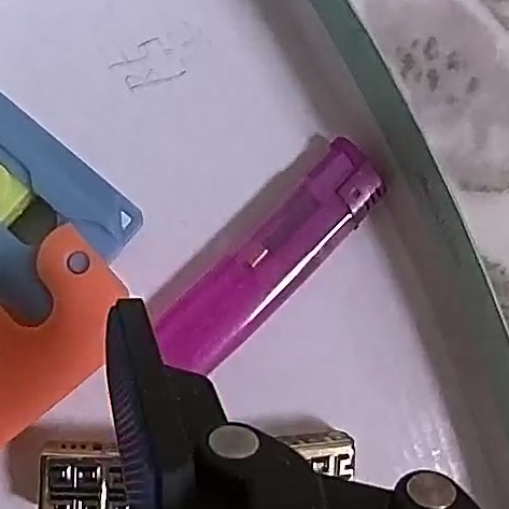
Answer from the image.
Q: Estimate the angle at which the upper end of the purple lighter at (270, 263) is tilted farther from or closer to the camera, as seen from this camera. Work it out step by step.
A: Ends: upper (369, 159); lower (166, 363)
Axis, lower to upper (right, down, forward): [0.70, -0.68, 0.21]
Result: 13° farther from the camera
